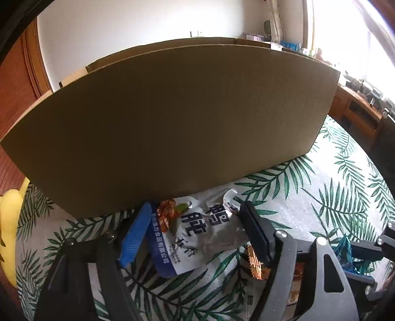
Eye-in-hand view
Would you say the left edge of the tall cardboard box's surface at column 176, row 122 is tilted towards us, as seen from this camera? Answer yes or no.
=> Yes.
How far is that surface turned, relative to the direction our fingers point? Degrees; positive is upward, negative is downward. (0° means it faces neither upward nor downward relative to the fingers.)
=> -35
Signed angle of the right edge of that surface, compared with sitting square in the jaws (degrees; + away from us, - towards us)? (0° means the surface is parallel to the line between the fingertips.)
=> 17
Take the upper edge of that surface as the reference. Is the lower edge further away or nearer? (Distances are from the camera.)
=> Further away.
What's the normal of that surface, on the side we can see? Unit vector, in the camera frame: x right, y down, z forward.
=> [0.31, 0.73, -0.62]
